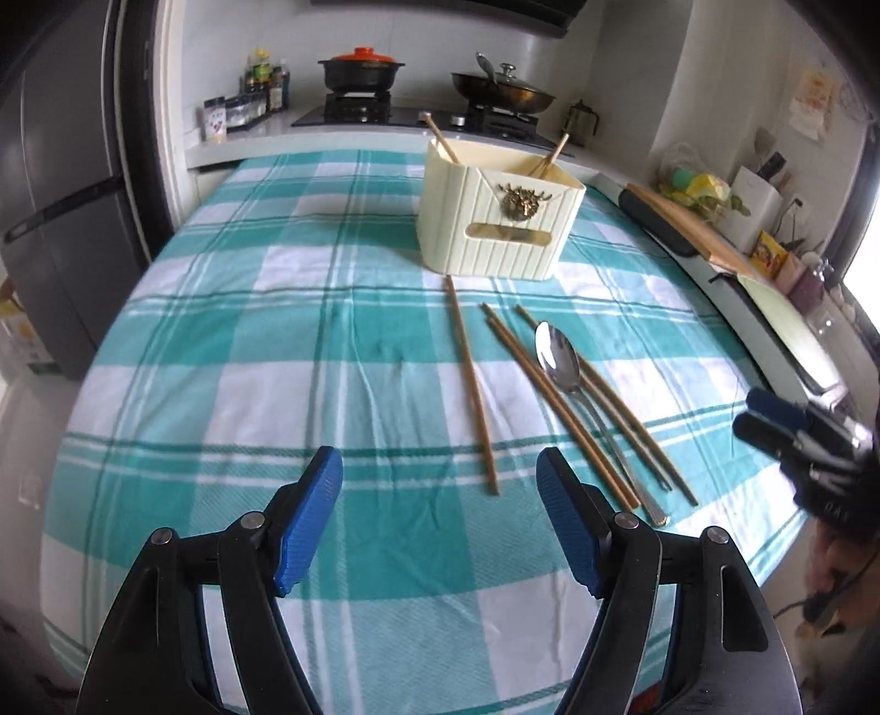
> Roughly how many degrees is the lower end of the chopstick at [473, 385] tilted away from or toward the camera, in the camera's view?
39° toward the camera
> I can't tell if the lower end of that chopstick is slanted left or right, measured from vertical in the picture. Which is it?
Right
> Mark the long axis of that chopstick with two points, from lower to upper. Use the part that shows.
[496, 495] and [448, 275]
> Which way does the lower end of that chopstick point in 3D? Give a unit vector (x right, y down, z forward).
(0.12, 0.76, -0.65)
